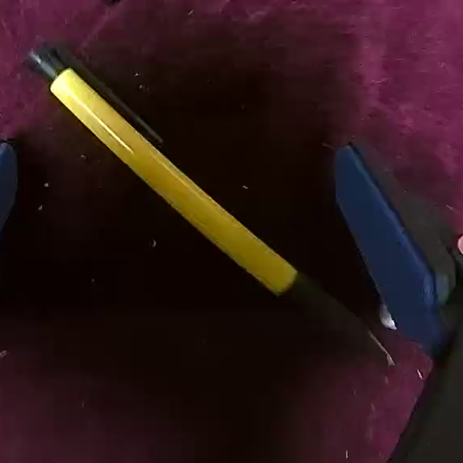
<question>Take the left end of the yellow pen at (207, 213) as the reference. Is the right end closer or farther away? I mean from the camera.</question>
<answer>Farther away</answer>
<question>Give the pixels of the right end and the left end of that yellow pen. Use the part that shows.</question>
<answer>(392, 357) and (33, 50)</answer>
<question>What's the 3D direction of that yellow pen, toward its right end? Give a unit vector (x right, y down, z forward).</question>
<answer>[0.73, 0.64, 0.24]</answer>
